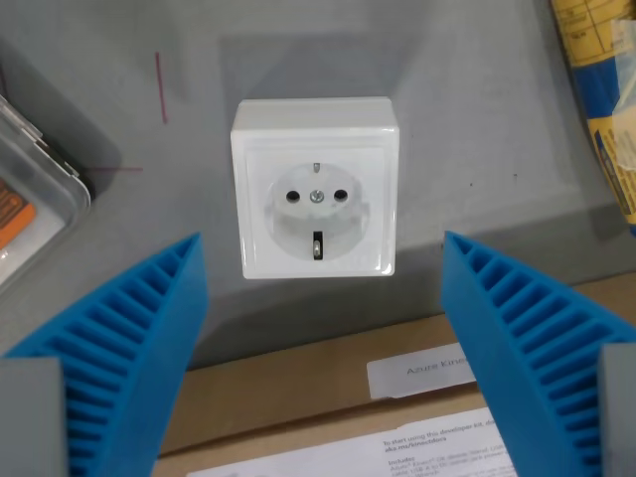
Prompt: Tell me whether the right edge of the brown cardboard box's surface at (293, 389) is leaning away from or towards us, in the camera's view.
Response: Towards us

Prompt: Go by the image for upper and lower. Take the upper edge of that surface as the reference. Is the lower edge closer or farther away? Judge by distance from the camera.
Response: Closer

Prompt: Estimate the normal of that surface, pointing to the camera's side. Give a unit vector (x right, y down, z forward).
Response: x=-0.26, y=-0.89, z=-0.36

